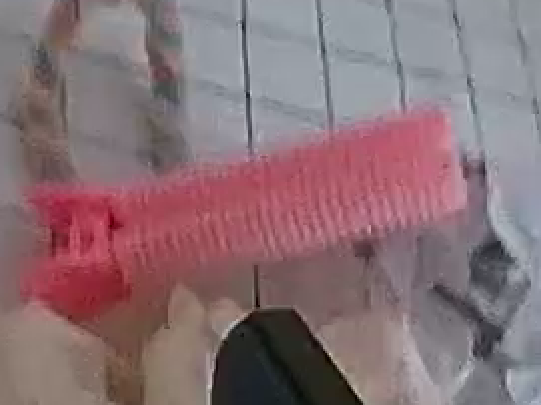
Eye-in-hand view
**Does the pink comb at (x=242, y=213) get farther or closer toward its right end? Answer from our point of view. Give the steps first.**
Ends: right (x=460, y=154); left (x=20, y=265)
Axis, left to right (right, down, forward): (0.97, -0.23, -0.11)
Result: closer

